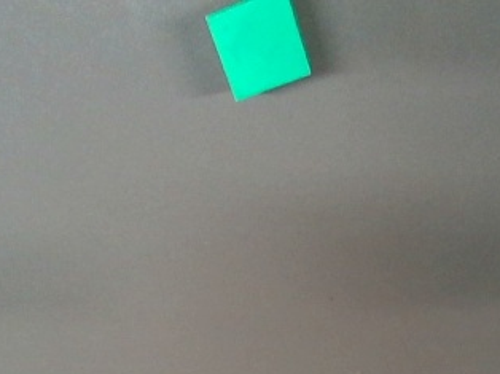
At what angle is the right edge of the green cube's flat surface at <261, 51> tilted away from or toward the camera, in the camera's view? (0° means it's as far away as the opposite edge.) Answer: Toward the camera by 4°.
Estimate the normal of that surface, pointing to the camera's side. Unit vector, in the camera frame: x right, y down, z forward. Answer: x=-0.09, y=0.26, z=-0.96
